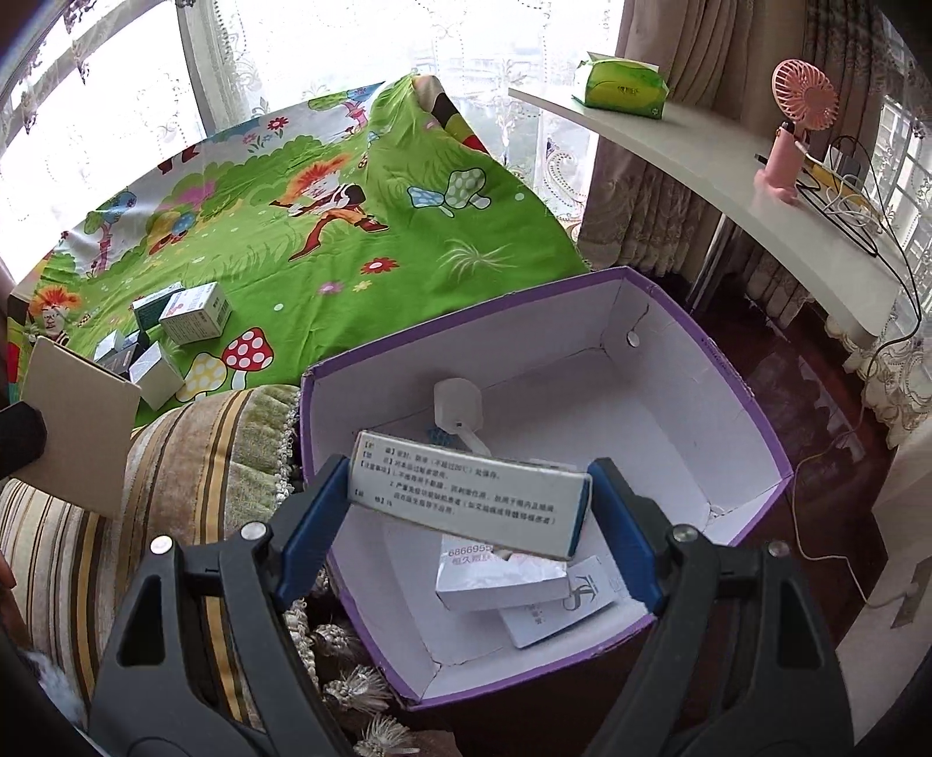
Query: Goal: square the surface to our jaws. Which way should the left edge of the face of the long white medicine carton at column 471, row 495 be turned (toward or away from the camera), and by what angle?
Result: Turn it 14° toward the camera.
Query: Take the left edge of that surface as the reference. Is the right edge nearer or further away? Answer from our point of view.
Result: Nearer.
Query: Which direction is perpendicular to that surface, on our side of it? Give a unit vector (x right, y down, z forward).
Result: x=-0.25, y=-0.27, z=-0.93
